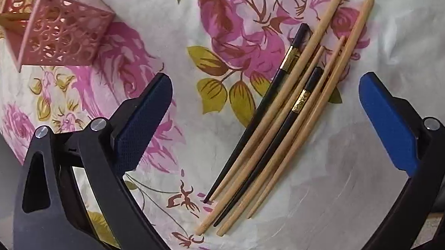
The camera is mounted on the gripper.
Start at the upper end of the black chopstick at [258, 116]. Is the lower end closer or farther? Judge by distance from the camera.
Farther.

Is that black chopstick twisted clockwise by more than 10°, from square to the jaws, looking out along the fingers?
Yes.

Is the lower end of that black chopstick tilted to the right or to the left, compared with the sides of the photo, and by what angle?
To the left by 30°.

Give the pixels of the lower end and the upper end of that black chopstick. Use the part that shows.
[204, 202] and [307, 24]

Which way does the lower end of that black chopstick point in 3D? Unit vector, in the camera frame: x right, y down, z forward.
x=-0.44, y=0.81, z=0.39

